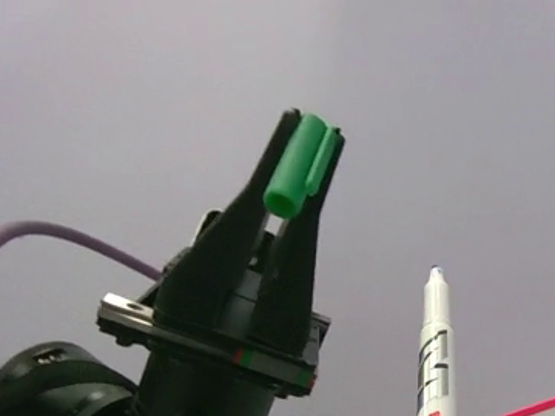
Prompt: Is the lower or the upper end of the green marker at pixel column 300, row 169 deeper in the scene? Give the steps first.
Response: Ends: lower column 275, row 216; upper column 327, row 122
Axis, upper to lower (right, down, forward): x=-0.38, y=0.66, z=-0.65
Result: The upper end.

